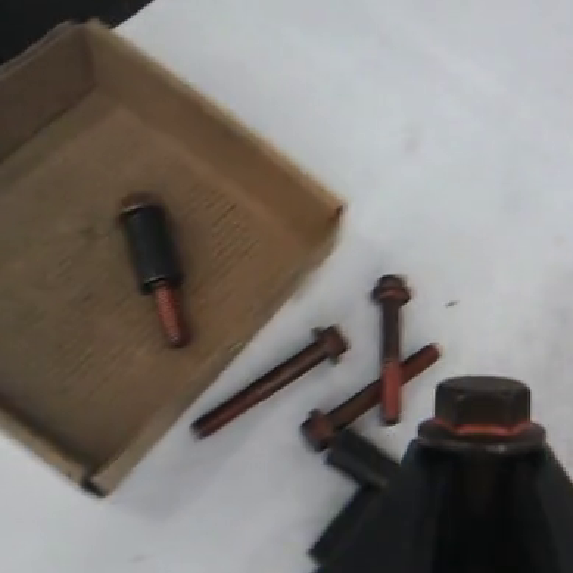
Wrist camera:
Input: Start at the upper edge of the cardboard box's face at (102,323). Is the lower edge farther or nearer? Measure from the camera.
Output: nearer
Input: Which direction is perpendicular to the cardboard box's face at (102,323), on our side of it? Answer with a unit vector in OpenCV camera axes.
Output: x=0.00, y=-0.40, z=-0.92
